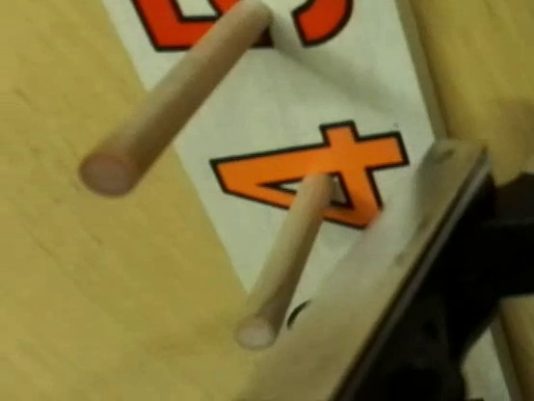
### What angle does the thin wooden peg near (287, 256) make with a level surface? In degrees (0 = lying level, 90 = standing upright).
85°.

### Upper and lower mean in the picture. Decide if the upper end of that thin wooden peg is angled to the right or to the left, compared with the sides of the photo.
Right.

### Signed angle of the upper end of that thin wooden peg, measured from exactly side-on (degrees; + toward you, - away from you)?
-49

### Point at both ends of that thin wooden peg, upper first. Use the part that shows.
(321, 172) and (250, 349)

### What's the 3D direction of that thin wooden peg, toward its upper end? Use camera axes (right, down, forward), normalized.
(0.24, -0.58, 0.78)

